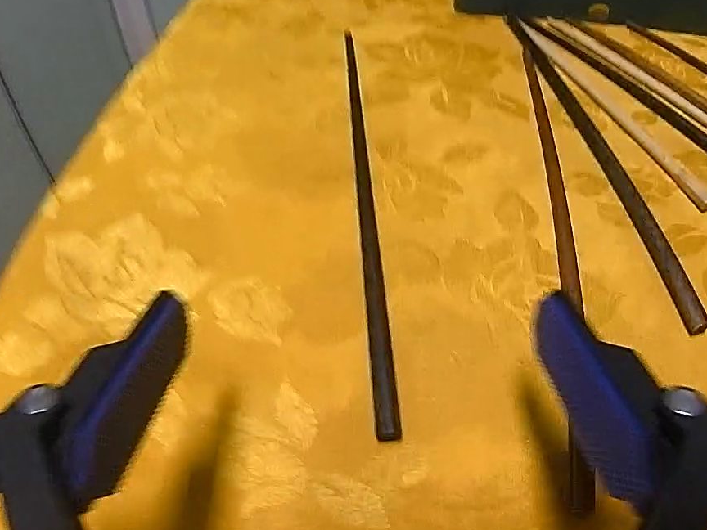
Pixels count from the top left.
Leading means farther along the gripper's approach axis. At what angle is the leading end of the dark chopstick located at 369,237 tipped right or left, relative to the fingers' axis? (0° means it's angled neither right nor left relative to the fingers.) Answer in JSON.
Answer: {"direction": "left", "degrees": 3}
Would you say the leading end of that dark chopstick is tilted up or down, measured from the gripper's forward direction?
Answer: Up.
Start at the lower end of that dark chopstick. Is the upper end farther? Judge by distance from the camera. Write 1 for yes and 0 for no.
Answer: 1
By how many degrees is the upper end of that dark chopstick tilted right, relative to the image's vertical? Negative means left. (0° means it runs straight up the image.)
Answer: -6
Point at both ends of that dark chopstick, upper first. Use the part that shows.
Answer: 348,32 and 390,441
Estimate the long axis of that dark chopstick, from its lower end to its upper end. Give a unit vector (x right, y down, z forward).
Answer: [-0.05, -0.77, 0.64]
